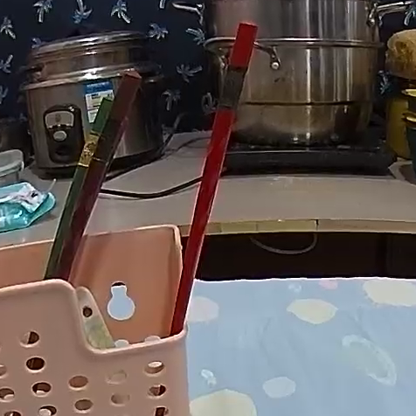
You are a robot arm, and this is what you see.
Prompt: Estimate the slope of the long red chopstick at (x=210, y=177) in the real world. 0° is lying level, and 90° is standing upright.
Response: 75 degrees

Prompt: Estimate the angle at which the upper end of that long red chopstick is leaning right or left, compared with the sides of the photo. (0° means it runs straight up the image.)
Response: 13 degrees right

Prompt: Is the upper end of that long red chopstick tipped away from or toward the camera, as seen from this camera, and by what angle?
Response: 14 degrees toward

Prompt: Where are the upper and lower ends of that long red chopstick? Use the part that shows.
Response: (x=249, y=22) and (x=175, y=335)

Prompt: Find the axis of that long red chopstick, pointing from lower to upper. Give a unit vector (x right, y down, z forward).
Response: x=0.21, y=-0.94, z=-0.28

